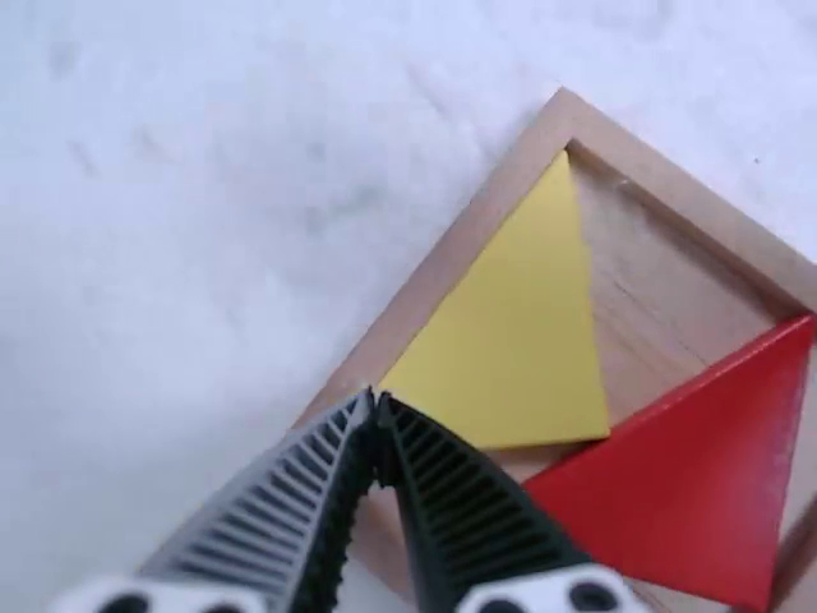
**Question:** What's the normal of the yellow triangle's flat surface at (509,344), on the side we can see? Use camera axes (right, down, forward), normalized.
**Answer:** [0.02, -0.04, -1.00]

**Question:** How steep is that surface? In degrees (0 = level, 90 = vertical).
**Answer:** 2°

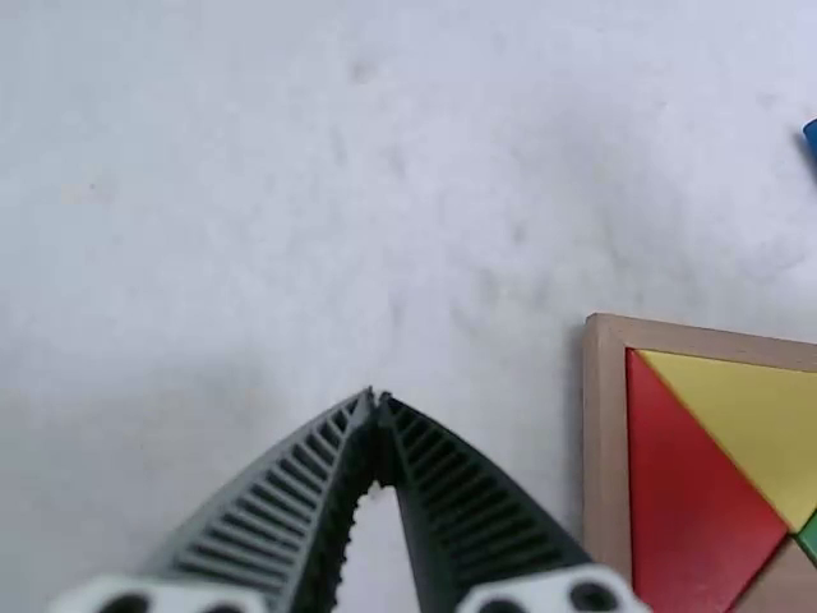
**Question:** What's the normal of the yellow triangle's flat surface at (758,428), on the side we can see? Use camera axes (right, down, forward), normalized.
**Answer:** [0.24, -0.23, -0.94]

